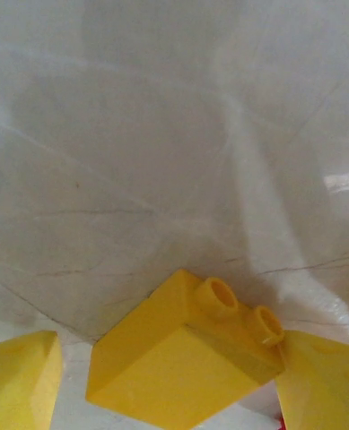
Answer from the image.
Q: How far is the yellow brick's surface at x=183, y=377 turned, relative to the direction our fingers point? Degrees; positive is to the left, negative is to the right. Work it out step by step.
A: Normal (right, down, forward): (0.04, 0.54, -0.84)
Fingers: (-0.03, -0.44, 0.90)
Result: -1
